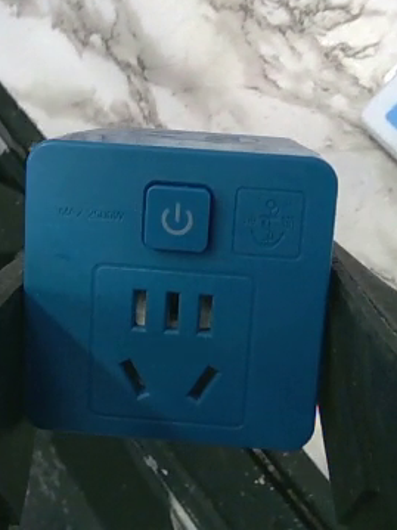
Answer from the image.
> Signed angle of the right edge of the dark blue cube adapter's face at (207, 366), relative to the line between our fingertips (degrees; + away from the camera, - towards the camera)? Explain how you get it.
Normal (right, down, forward): (-0.05, 0.23, -0.97)
Line between the fingertips: (1.00, -0.01, -0.04)
Result: -1
